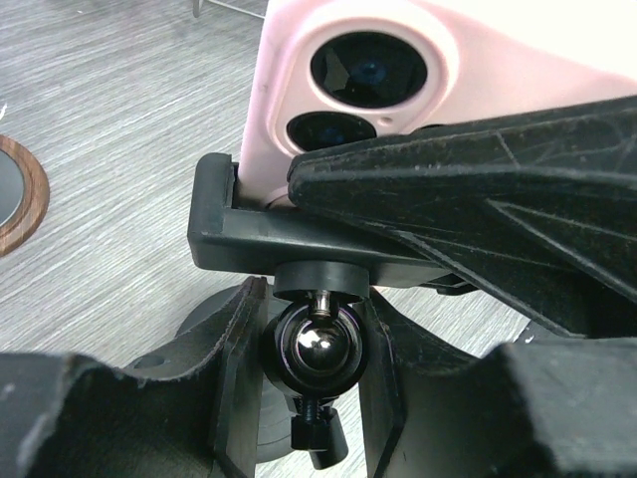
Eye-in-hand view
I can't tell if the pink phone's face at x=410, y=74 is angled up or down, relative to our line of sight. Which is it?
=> Down
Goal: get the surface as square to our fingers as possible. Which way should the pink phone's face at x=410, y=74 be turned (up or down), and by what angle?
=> Turn it up by 14 deg
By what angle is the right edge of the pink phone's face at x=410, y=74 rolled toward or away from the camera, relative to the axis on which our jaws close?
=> Toward the camera by 9 deg
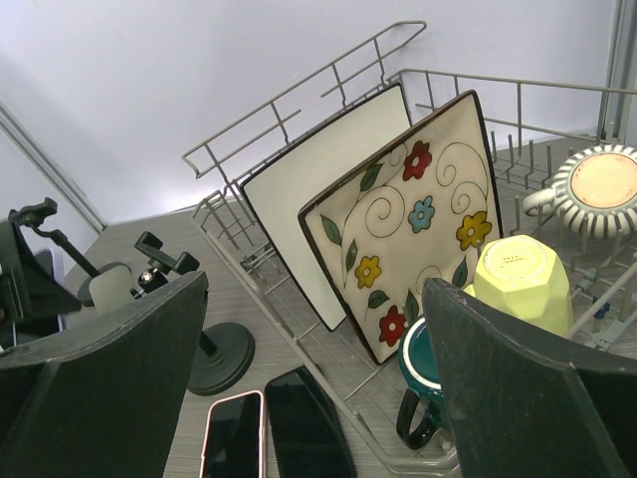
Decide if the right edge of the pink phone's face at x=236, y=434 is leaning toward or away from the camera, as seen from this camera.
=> Toward the camera
